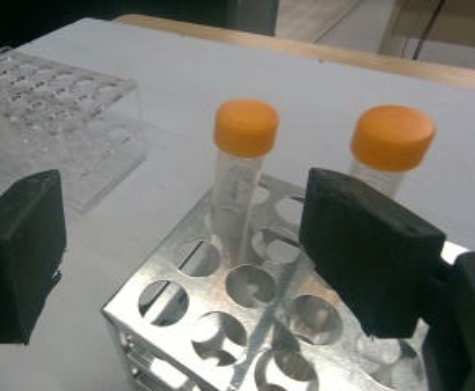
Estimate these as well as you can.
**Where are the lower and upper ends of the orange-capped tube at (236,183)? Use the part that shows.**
(223,265) and (249,99)

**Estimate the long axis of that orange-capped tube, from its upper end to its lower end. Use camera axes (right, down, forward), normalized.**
x=-0.12, y=0.74, z=0.67

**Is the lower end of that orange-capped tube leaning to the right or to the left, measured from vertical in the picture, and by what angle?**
9° to the left

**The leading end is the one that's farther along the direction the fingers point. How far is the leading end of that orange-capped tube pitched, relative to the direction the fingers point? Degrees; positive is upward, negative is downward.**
-65

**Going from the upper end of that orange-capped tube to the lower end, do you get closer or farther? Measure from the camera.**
farther

